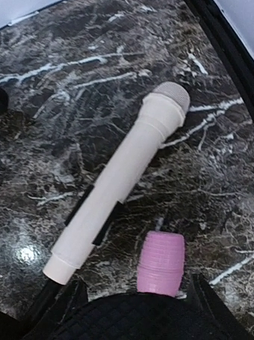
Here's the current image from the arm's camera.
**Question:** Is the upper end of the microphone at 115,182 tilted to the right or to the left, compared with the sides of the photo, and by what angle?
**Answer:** right by 33°

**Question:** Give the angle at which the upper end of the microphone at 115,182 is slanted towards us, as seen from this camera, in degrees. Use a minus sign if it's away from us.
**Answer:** -14

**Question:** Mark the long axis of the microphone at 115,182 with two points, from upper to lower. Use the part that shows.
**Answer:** 179,85 and 52,279

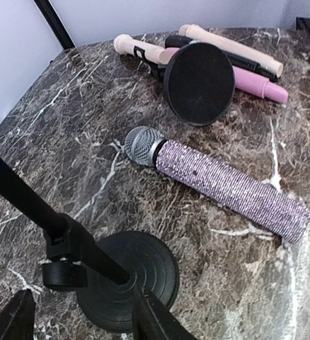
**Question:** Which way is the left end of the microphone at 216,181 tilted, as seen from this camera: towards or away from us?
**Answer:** away

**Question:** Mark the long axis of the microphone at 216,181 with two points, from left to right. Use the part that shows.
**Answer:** 126,137 and 304,230

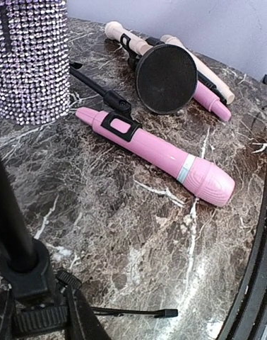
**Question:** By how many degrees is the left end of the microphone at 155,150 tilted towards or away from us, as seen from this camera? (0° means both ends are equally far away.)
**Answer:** away by 12°

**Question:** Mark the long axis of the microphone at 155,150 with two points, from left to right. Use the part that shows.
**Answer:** 78,108 and 230,198

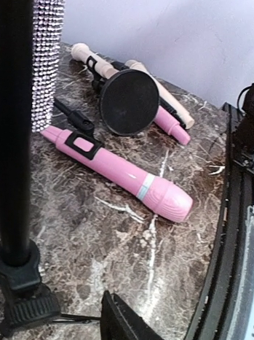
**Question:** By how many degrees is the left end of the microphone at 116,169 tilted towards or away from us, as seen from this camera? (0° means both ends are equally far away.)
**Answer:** away by 11°

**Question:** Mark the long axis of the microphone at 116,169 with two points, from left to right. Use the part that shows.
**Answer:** 44,125 and 187,215

